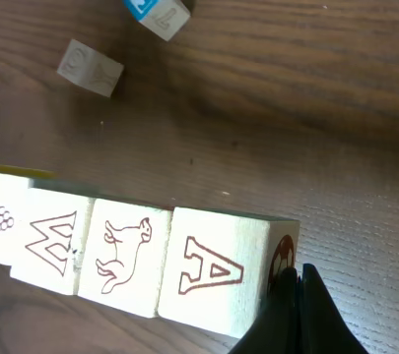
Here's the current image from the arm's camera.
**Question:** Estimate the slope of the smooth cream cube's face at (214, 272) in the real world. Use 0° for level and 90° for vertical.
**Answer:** 2 deg

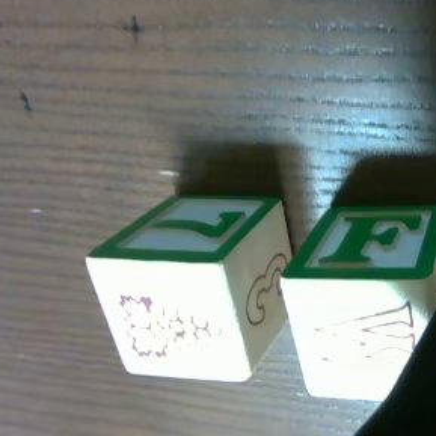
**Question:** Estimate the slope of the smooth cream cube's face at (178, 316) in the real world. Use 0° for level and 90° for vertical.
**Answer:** 3 deg

